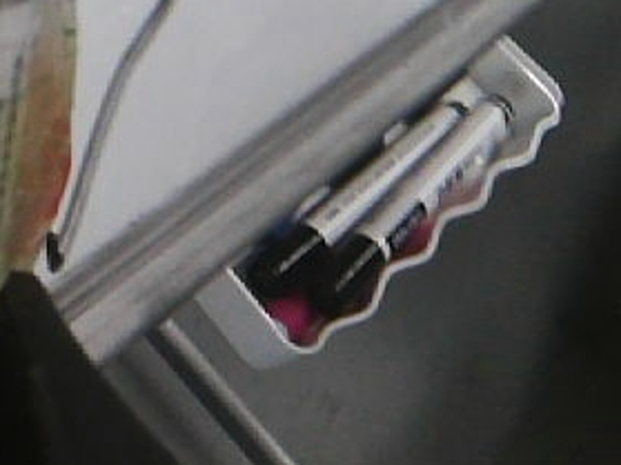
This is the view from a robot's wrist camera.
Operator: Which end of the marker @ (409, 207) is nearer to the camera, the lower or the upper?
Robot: lower
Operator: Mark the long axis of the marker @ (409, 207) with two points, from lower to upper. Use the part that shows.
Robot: (316, 308) and (506, 102)
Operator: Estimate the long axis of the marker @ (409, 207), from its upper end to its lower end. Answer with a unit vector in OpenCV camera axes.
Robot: x=-0.50, y=0.54, z=-0.68
